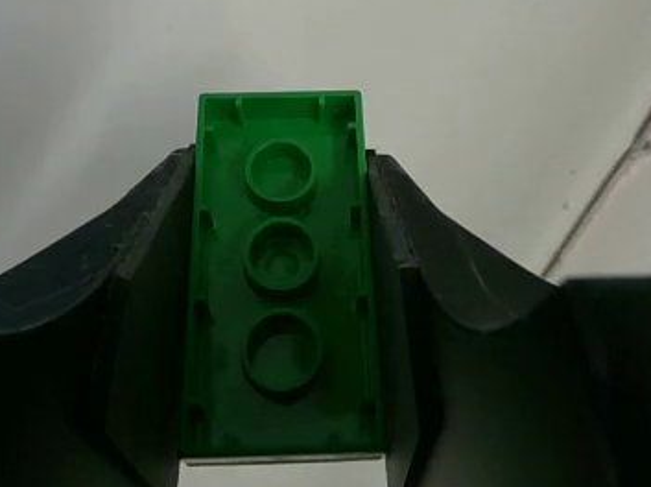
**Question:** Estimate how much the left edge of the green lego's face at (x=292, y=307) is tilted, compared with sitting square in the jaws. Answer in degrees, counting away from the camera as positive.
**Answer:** -2

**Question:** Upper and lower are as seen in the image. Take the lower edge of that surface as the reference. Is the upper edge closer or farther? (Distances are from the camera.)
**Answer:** farther

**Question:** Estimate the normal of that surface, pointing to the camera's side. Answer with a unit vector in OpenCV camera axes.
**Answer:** (0.04, -0.38, -0.92)

